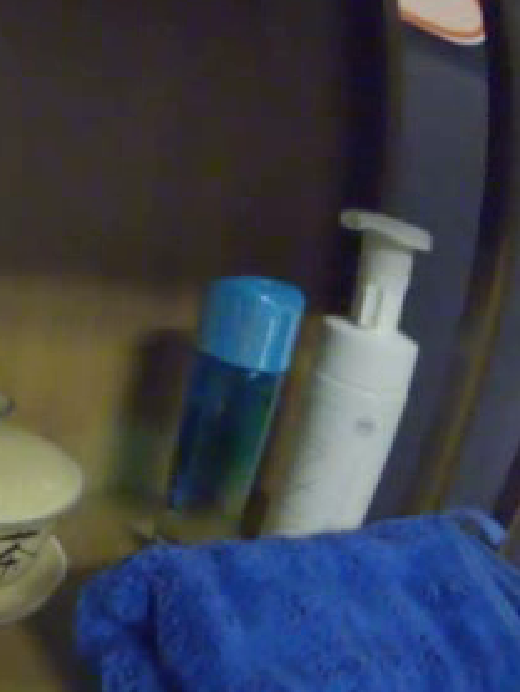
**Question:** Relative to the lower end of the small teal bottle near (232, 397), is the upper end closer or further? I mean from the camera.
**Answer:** closer

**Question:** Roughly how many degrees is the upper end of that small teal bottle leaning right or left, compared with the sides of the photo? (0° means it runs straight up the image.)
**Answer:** 14° right

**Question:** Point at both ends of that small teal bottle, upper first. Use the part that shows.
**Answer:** (258, 276) and (197, 517)

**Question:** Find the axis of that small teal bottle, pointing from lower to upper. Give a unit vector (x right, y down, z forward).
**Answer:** (0.23, -0.93, -0.29)

